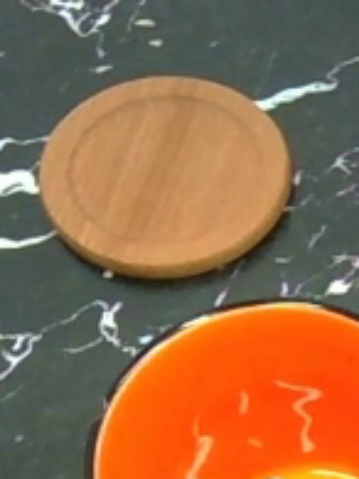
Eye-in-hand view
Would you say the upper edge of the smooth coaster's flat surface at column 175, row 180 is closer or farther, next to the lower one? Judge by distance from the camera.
farther

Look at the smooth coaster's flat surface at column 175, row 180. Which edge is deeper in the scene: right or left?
left

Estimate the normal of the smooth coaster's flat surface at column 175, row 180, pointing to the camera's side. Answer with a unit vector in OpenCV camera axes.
[-0.22, -0.63, -0.75]

